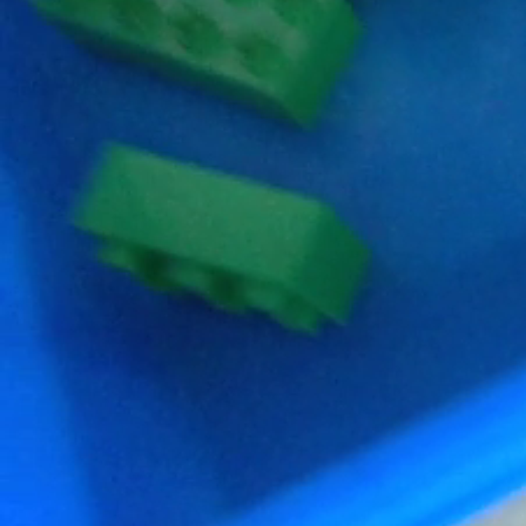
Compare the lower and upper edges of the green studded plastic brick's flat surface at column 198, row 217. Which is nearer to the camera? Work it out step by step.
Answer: Normal (right, down, forward): [-0.33, -0.27, -0.90]
Result: lower
